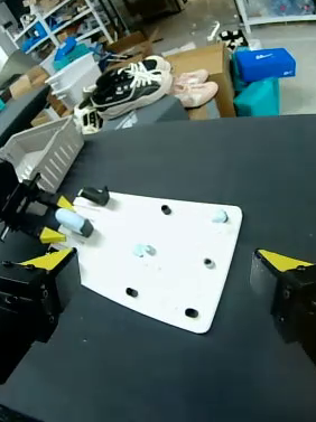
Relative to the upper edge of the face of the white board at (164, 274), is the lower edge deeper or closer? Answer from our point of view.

Closer

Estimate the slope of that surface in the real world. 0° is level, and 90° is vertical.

0°

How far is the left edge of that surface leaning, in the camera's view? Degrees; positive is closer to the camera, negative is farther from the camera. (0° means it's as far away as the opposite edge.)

-24

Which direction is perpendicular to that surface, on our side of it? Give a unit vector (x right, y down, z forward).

x=-0.41, y=-0.49, z=-0.77

